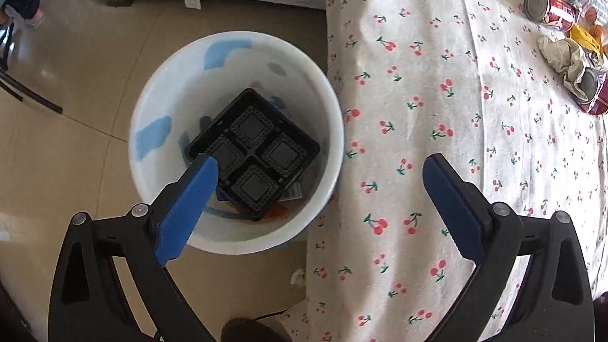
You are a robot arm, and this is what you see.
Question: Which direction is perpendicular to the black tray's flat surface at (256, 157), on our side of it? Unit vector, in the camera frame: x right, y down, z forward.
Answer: x=0.08, y=-0.09, z=-0.99

